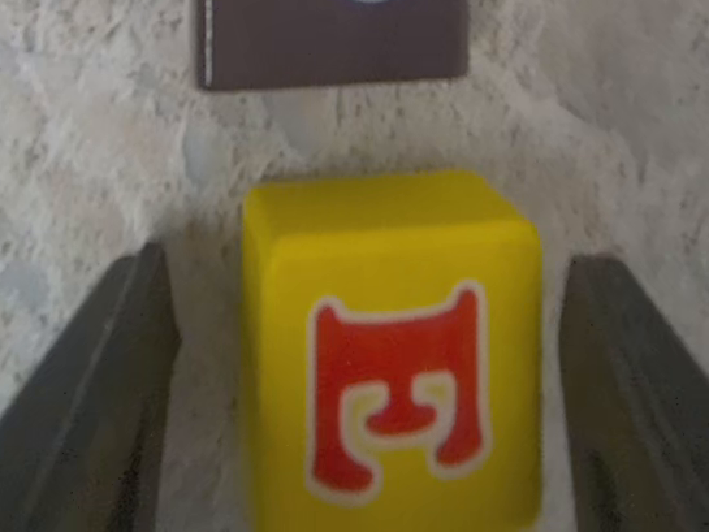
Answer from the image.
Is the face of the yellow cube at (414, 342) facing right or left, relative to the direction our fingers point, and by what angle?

13° right

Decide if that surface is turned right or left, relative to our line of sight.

right

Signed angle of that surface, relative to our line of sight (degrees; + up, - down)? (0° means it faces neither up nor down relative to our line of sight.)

-22

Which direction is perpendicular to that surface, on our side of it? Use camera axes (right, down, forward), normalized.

x=0.17, y=0.31, z=-0.93

